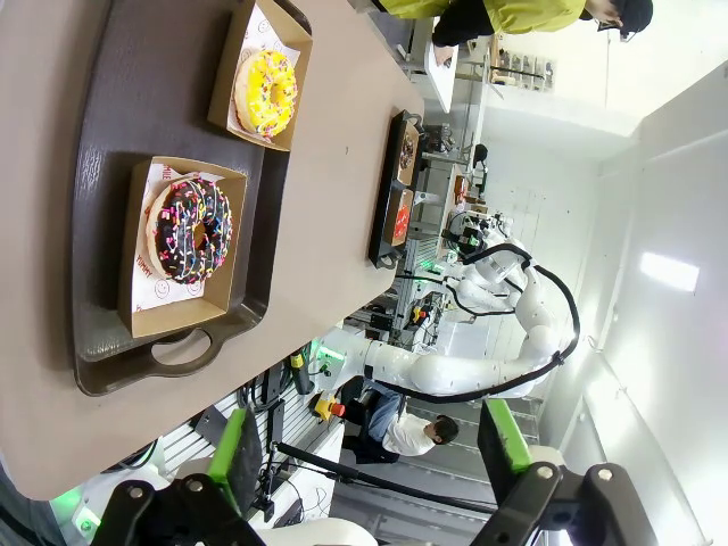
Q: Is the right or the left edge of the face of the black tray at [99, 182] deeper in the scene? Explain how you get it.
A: Normal (right, down, forward): [0.93, 0.22, -0.30]
Result: right
